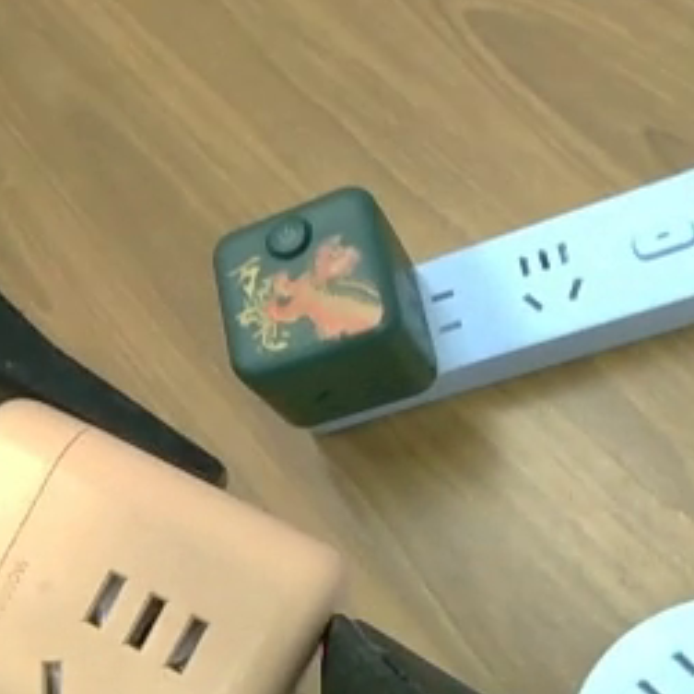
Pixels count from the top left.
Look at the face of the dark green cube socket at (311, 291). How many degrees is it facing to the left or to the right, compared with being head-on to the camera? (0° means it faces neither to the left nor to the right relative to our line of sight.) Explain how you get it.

Normal (right, down, forward): (-0.29, -0.36, -0.89)
Result: 21° left

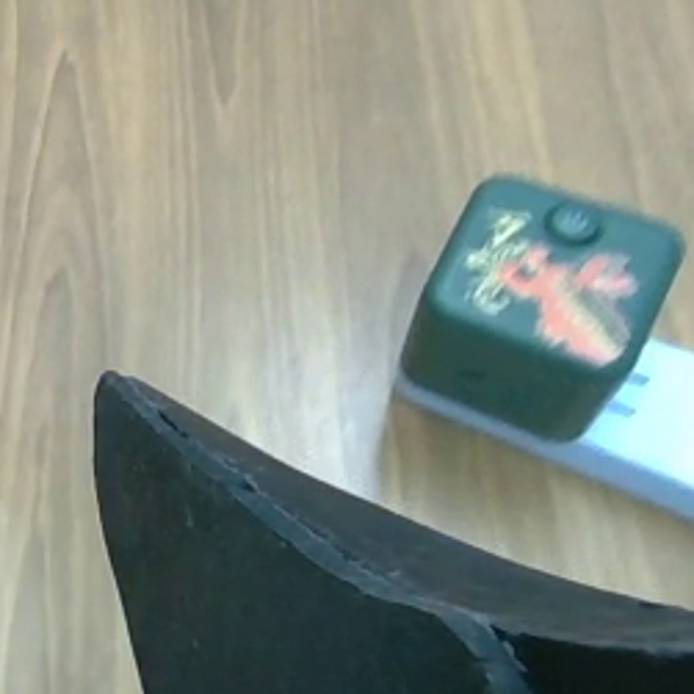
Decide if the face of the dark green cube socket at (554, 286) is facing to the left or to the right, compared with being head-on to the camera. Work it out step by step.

Normal (right, down, forward): (0.09, -0.42, -0.90)
Result: Right

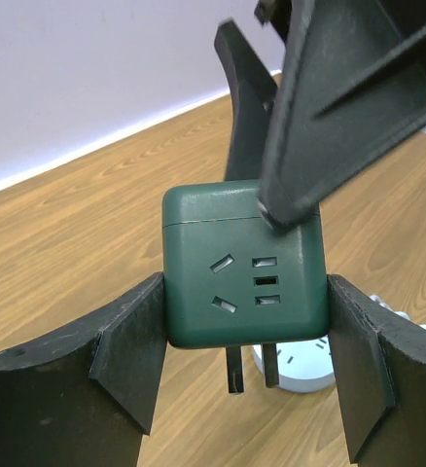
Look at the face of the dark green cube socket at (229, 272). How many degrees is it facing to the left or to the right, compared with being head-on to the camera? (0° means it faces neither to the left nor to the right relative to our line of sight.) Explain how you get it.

Normal (right, down, forward): (-0.14, -0.18, -0.97)
Result: 6° left

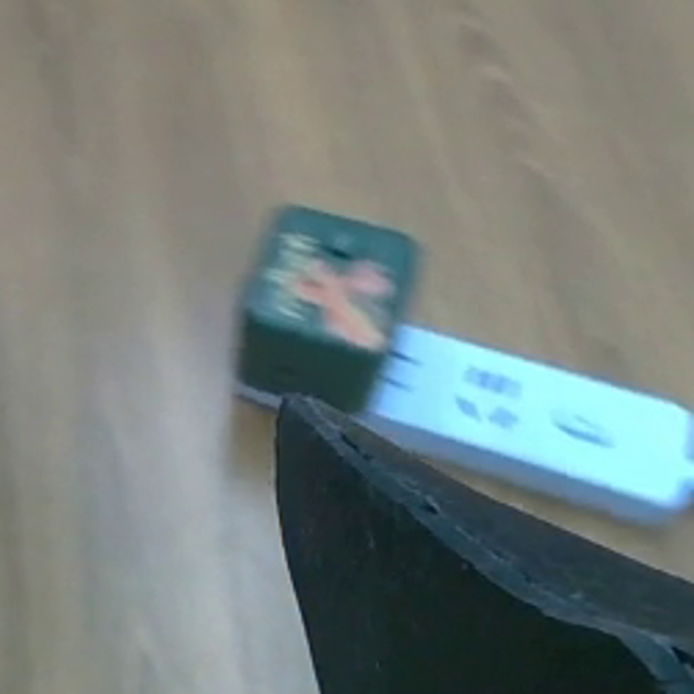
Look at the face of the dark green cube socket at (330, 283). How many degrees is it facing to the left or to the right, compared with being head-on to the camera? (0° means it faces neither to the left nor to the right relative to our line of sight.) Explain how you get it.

Normal (right, down, forward): (0.14, -0.44, -0.88)
Result: 8° right

